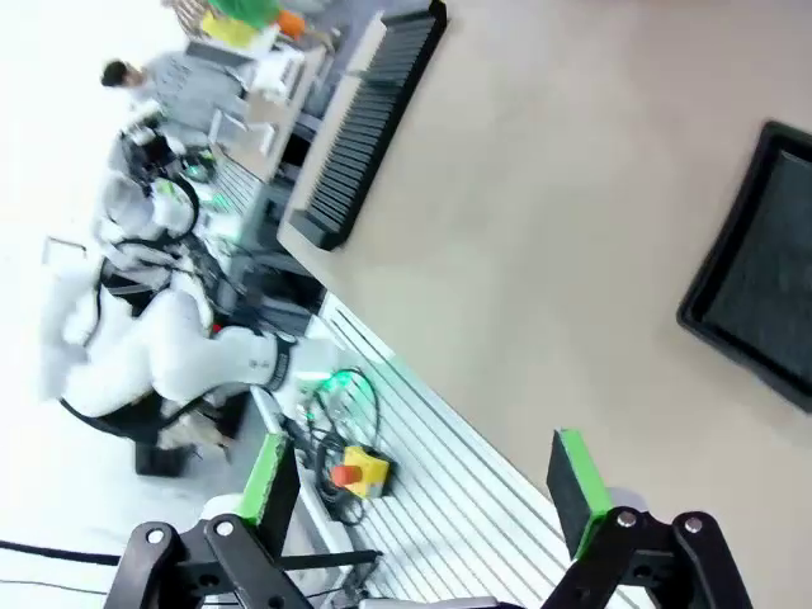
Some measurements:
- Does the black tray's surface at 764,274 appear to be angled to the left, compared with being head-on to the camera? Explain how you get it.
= Normal (right, down, forward): [-0.79, -0.24, -0.57]
Result: yes
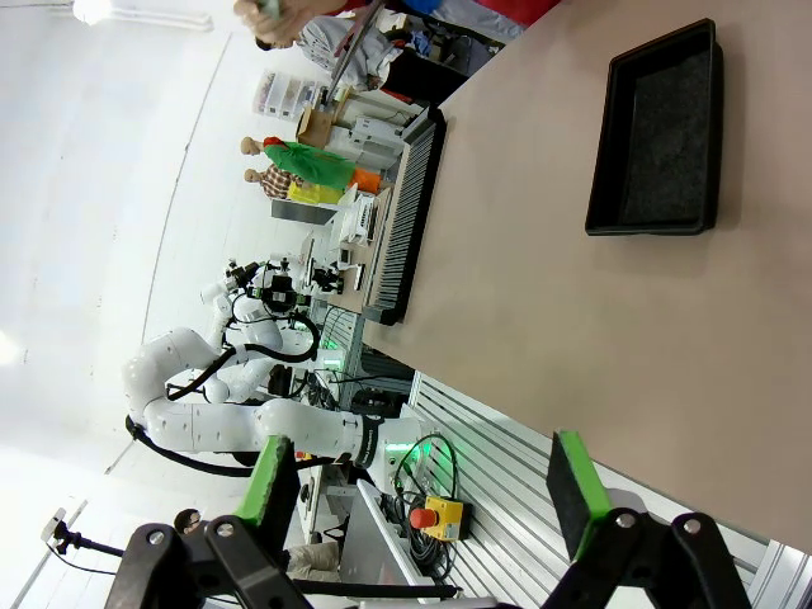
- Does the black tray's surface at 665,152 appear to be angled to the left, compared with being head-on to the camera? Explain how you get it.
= Normal (right, down, forward): [-0.94, -0.22, -0.27]
Result: yes
